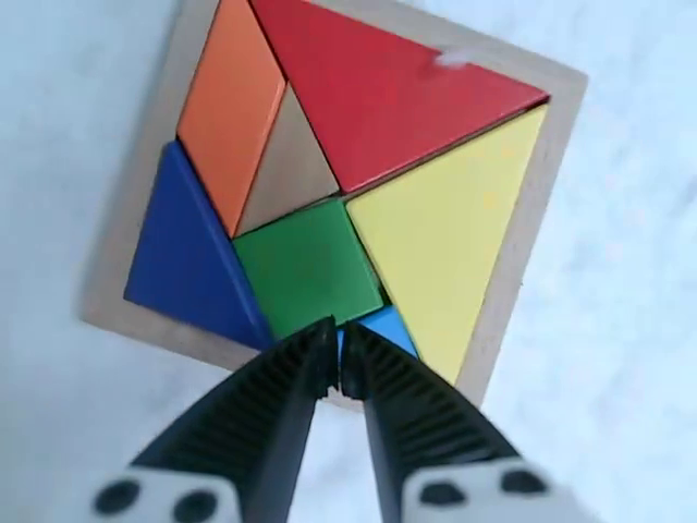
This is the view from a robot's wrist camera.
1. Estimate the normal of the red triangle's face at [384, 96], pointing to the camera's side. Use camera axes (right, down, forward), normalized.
(0.05, 0.07, -1.00)
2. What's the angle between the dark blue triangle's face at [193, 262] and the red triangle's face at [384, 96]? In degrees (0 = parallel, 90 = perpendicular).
5°.
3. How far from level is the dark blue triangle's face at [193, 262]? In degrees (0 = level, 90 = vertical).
5°.
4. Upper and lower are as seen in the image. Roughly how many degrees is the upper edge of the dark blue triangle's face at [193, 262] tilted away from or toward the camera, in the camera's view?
7° toward the camera.
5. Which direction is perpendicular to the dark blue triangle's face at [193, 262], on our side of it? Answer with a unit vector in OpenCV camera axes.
(-0.03, 0.11, -0.99)
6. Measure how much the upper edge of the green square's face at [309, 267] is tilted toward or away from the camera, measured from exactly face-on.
5° toward the camera.
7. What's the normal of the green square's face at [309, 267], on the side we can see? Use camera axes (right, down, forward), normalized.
(0.03, 0.08, -1.00)
